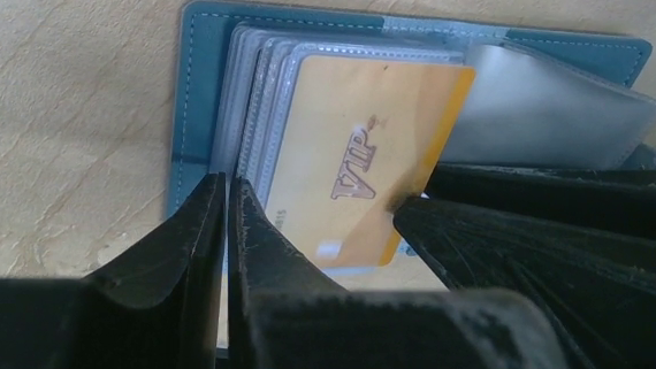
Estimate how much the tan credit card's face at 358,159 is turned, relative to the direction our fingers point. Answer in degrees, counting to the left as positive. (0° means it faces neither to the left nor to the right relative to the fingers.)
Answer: -10
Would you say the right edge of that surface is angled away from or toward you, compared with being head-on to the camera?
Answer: away
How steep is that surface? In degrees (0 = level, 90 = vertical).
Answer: 2°
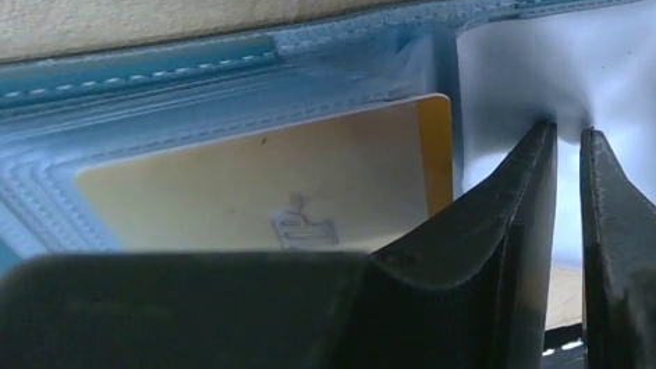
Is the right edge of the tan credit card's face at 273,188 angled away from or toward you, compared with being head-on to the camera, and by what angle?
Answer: away by 10°
